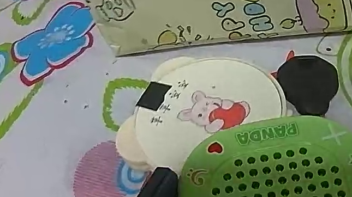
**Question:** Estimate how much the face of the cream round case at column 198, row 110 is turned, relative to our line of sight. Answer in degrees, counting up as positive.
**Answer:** 40

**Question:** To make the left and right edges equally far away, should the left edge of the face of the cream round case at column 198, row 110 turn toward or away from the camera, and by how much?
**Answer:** turn it toward the camera by 17 deg

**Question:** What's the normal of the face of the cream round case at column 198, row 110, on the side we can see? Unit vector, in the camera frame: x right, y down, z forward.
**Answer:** x=-0.27, y=-0.65, z=-0.71

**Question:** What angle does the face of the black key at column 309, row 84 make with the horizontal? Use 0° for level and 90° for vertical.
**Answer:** 6 deg

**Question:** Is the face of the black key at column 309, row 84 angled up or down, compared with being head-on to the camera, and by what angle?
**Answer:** up by 38 deg

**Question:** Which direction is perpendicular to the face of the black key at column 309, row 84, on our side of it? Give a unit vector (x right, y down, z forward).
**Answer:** x=-0.21, y=-0.58, z=-0.78

